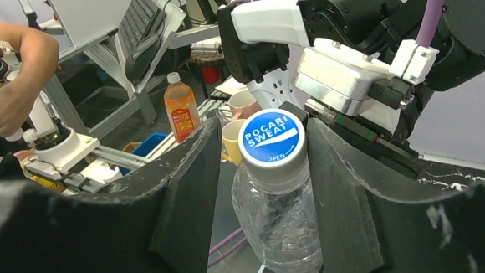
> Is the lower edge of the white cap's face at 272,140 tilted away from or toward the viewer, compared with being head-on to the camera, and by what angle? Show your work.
Normal (right, down, forward): (-0.19, -0.49, -0.85)
Result: 29 degrees toward the viewer
